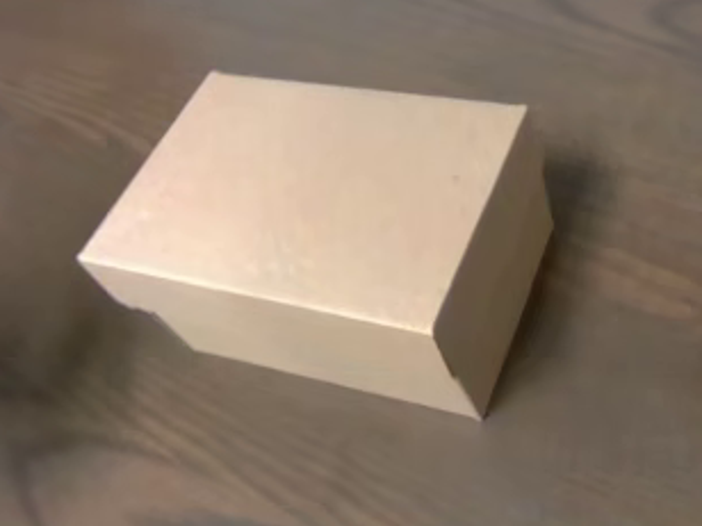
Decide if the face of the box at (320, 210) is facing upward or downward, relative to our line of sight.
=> upward
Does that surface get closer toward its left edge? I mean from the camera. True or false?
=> false
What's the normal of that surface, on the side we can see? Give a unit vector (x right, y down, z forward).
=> x=-0.36, y=-0.55, z=-0.75
